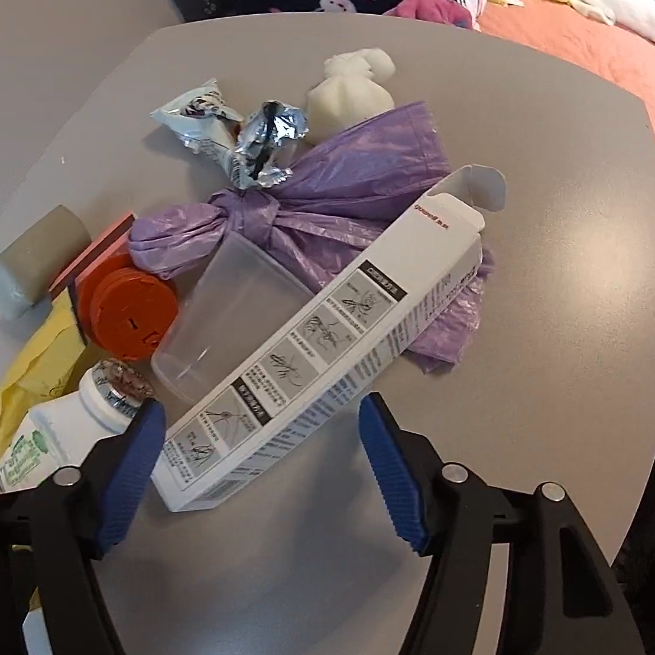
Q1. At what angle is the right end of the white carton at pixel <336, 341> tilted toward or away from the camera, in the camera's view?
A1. Away from the camera by 5 degrees

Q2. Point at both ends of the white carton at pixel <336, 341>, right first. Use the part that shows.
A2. <498, 171> and <159, 497>

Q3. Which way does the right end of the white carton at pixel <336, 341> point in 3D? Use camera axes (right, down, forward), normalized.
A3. x=0.72, y=-0.69, z=0.07

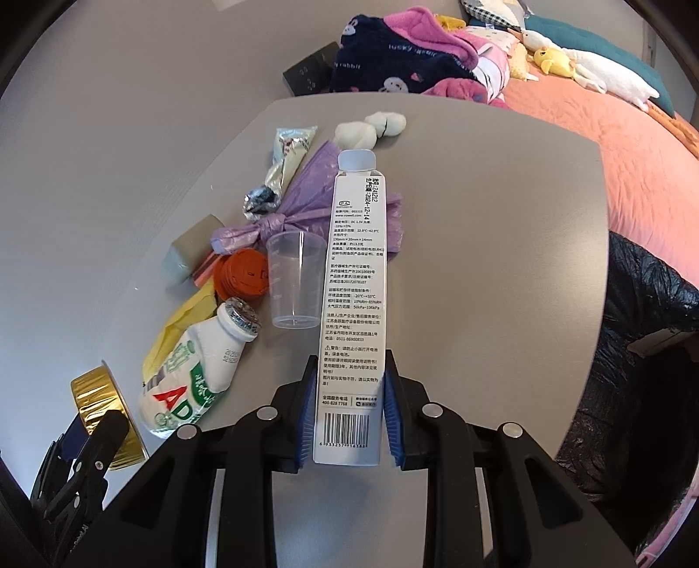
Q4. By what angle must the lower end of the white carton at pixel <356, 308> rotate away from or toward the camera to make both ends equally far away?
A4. Turn it away from the camera by 22 degrees

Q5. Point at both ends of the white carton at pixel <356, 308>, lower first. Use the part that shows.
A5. <348, 465> and <362, 150>

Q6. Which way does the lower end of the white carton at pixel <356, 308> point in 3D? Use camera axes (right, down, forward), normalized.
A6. x=-0.05, y=0.94, z=-0.34

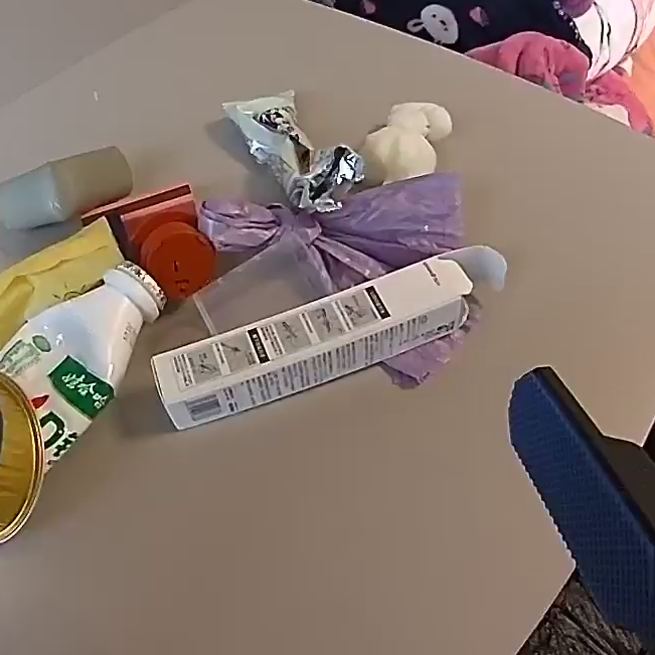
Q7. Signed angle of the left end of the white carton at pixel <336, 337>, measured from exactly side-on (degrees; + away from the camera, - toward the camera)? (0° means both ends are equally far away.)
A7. -13

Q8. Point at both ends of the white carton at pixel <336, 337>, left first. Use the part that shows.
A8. <162, 402> and <506, 264>

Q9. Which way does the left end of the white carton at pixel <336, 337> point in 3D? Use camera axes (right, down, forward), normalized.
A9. x=-0.91, y=0.36, z=-0.19

